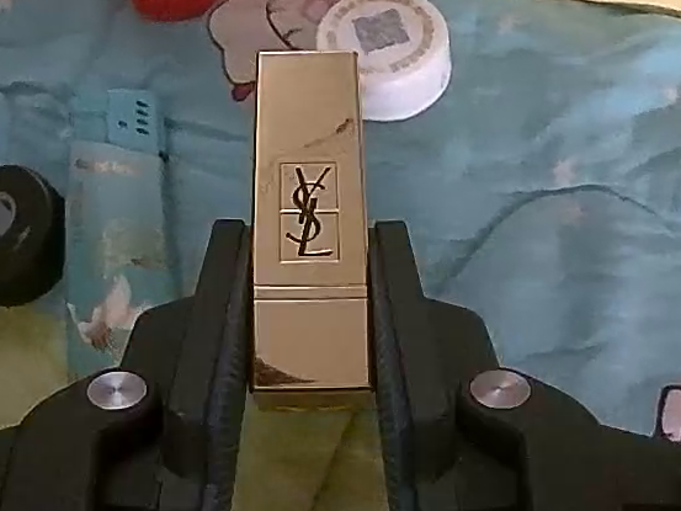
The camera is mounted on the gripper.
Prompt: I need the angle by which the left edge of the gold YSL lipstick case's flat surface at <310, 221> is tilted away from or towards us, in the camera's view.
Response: 4 deg away

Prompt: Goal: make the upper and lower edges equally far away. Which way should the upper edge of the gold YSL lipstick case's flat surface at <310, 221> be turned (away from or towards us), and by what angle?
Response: turn it 23 deg towards us

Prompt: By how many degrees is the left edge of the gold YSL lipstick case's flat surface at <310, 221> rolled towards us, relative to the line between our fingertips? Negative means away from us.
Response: -4

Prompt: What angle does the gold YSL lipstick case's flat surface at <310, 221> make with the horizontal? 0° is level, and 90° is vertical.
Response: 5 deg

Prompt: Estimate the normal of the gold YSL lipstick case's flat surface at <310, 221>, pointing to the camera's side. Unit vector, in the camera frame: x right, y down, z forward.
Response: (-0.03, -0.34, -0.94)

